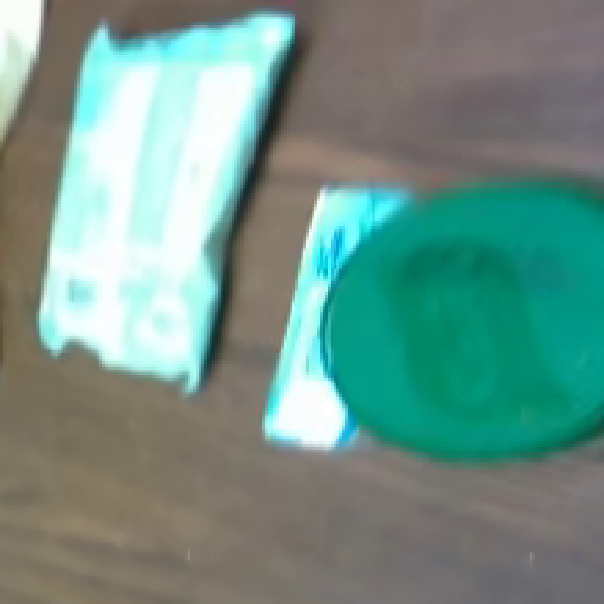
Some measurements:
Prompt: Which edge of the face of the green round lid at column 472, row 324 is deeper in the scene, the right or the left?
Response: The left edge.

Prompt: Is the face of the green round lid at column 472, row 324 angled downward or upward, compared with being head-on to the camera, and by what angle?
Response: Upward by 1°.

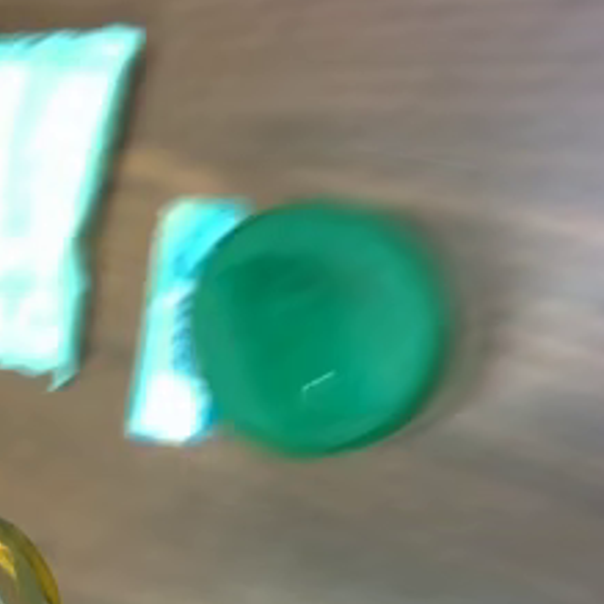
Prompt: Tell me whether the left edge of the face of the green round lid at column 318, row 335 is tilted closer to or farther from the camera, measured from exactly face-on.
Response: Farther from the camera.

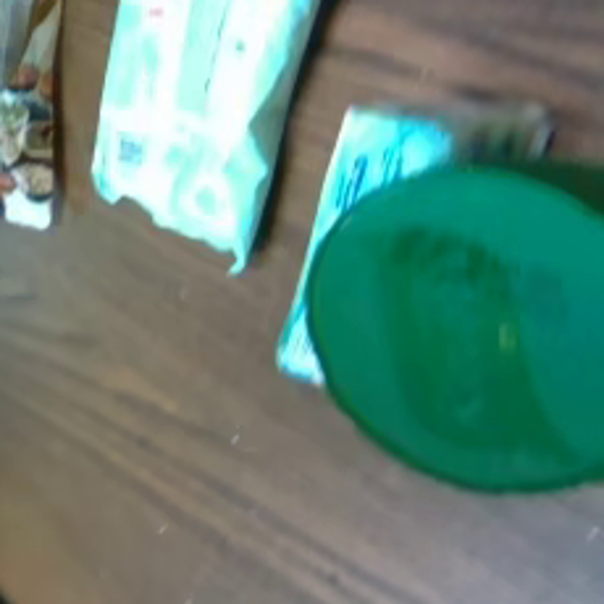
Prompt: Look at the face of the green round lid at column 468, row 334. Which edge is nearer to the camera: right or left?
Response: The right edge.

